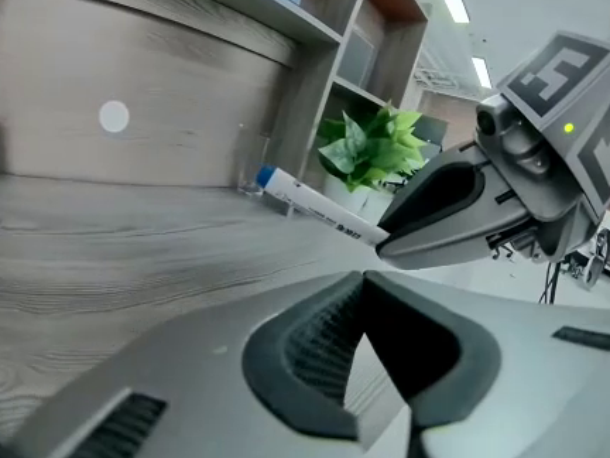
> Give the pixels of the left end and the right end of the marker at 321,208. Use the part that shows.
259,172 and 385,241
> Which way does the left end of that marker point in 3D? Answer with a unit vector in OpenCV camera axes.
x=-0.86, y=-0.44, z=-0.25
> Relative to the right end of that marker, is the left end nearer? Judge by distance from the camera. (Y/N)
Y
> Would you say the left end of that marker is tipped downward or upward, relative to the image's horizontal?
Up.
